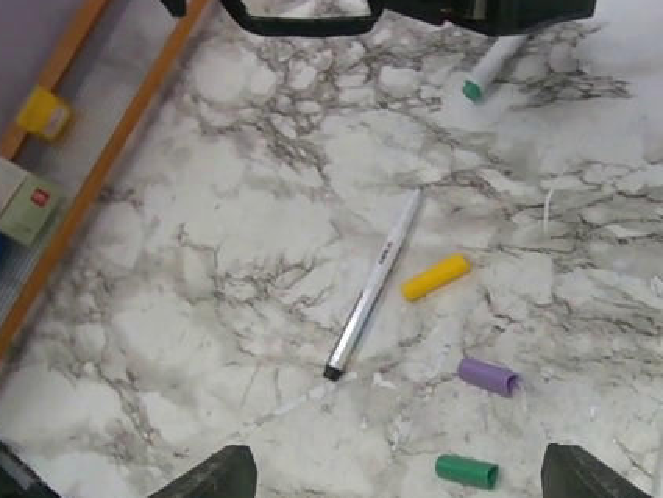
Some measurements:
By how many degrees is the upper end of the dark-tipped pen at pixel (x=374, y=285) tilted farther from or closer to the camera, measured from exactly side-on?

Farther by 13°.

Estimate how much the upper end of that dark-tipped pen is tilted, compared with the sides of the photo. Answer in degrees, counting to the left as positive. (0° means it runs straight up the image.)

-25

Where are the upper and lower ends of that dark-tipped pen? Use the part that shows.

(x=420, y=189) and (x=330, y=379)

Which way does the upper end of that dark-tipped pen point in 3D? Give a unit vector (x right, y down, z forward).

[0.44, -0.87, 0.24]

